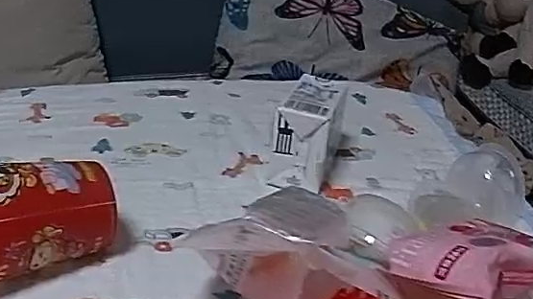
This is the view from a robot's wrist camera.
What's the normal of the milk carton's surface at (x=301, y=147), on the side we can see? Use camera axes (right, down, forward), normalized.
(-0.26, 0.36, -0.90)
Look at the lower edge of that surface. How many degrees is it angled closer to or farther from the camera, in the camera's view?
21° farther
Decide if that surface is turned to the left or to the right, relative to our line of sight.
Left
